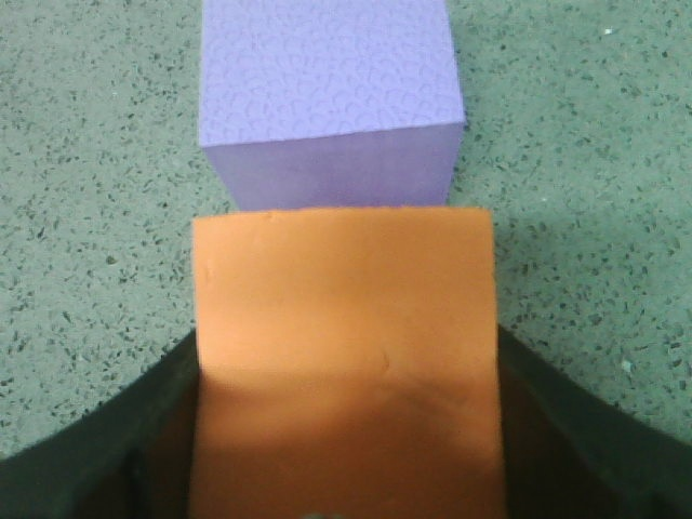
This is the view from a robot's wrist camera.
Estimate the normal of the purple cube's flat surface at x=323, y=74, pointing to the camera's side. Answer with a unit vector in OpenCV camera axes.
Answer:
(-0.09, -0.32, -0.94)
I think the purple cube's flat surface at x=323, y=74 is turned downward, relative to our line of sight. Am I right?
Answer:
No.
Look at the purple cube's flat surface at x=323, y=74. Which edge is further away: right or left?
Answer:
Left.
